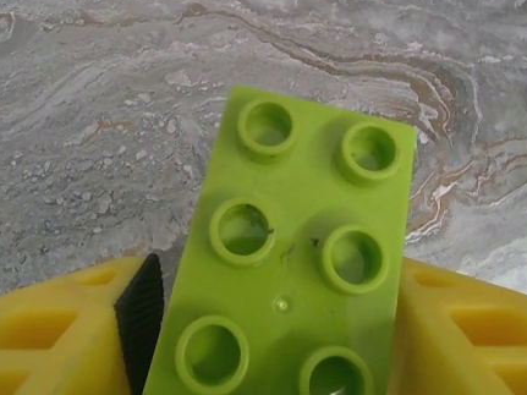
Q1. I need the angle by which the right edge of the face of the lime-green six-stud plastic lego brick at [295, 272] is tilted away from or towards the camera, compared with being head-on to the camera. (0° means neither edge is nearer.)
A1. away by 7°

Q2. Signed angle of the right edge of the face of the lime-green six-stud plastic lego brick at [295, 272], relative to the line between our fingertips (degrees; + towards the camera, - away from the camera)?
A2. -3

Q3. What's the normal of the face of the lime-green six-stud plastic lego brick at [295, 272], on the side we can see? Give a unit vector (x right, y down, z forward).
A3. (0.06, -0.16, -0.99)

